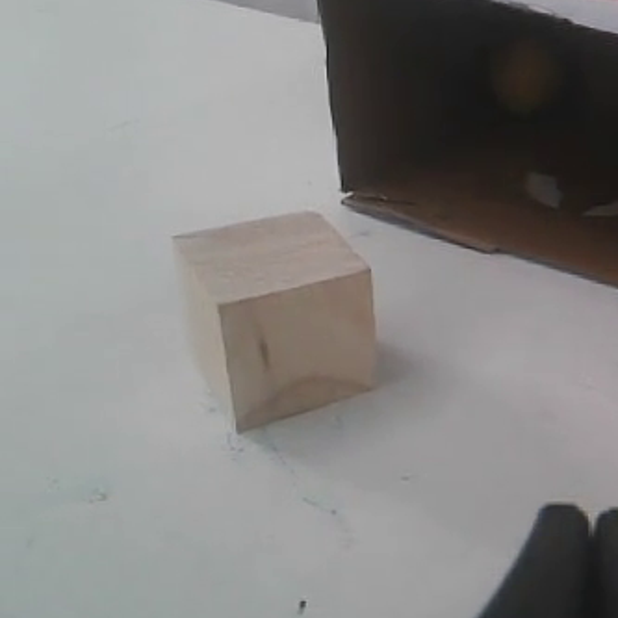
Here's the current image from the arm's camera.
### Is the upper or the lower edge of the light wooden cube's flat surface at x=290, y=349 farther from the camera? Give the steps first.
Normal (right, down, forward): [0.36, 0.48, -0.80]
Result: The lower edge.

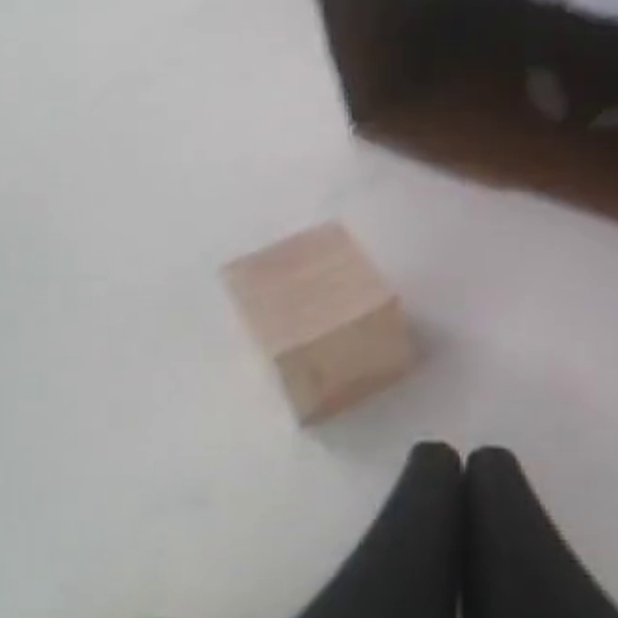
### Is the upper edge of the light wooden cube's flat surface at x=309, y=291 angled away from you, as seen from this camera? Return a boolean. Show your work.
Normal (right, down, forward): [-0.18, -0.61, -0.77]
Result: True

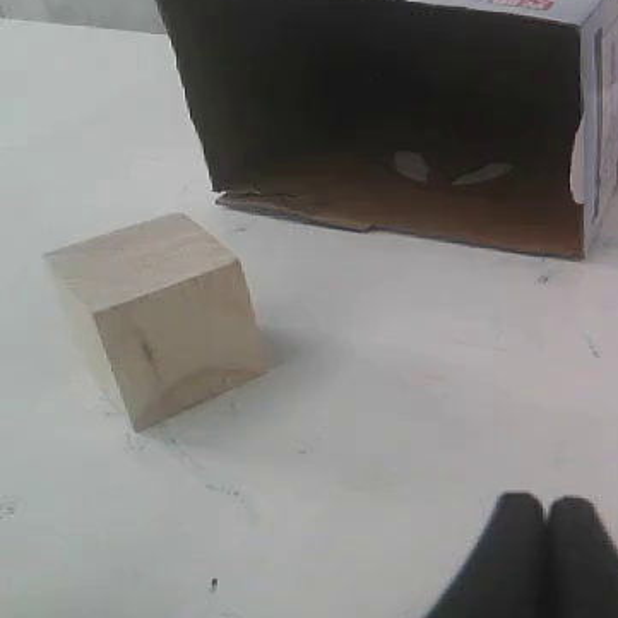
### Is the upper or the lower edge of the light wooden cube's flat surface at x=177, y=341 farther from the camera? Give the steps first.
Normal (right, down, forward): [0.48, 0.43, -0.76]
Result: The lower edge.

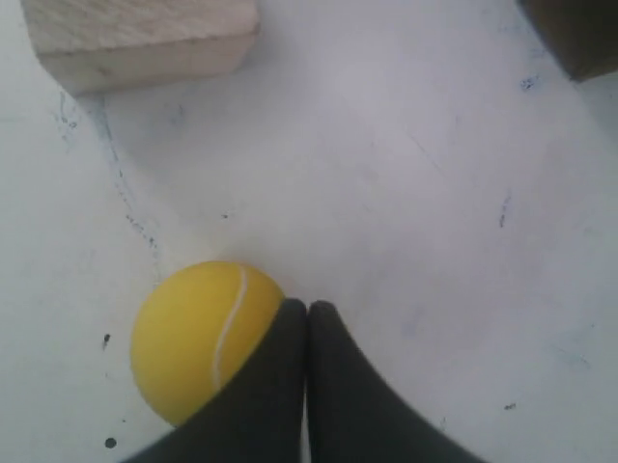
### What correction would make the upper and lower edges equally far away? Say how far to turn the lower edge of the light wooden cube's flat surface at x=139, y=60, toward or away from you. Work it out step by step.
Normal (right, down, forward): [0.19, 0.97, 0.17]
Result: Turn it toward me by 77°.

